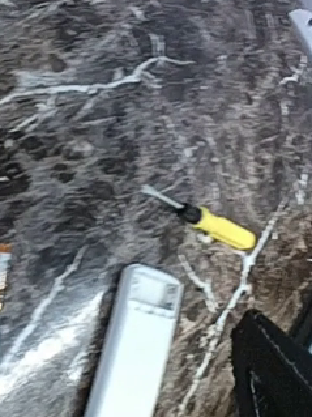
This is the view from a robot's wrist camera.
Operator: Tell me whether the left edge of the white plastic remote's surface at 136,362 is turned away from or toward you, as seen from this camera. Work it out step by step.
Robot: Normal (right, down, forward): (0.66, -0.13, -0.74)
Result: Toward.
